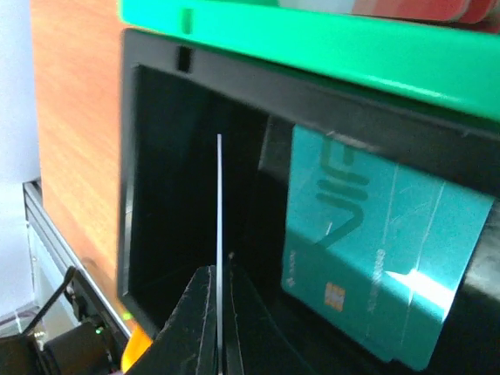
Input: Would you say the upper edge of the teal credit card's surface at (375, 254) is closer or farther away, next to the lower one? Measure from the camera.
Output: Closer
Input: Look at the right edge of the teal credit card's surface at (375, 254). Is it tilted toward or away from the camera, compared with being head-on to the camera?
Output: Toward the camera
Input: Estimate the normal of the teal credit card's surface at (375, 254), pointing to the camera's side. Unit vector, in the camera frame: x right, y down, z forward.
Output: [-0.67, 0.23, -0.70]
